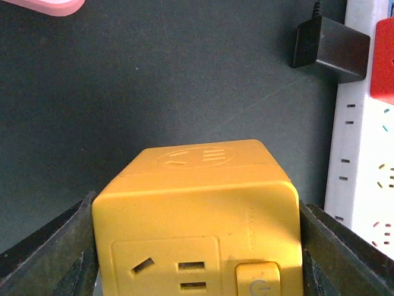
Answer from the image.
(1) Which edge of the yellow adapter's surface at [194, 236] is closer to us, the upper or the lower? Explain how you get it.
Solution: Normal (right, down, forward): (-0.03, 0.09, -1.00)
Result: upper
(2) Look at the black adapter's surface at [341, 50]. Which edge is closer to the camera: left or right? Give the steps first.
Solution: Normal (right, down, forward): (0.38, 0.08, -0.92)
Result: left
